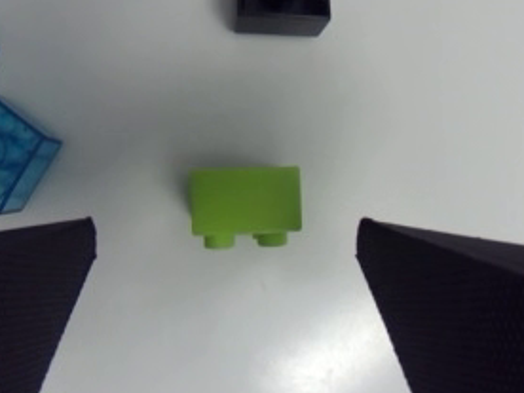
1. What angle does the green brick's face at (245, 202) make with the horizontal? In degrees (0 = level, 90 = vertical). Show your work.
Normal (right, down, forward): [0.12, 0.03, -0.99]
Up: [0.12, 0.03, -0.99]
Result: 0°
